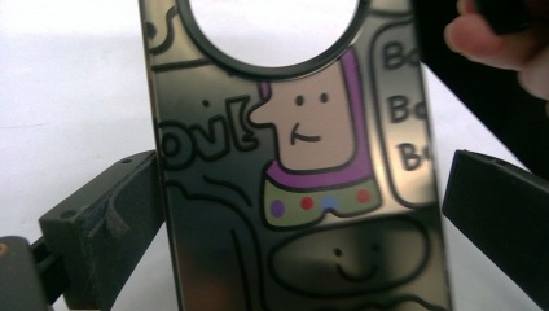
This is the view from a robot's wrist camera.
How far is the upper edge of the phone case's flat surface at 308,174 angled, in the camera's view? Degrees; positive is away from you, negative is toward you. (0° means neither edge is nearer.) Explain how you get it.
Normal (right, down, forward): x=-0.02, y=0.01, z=-1.00
Result: -4
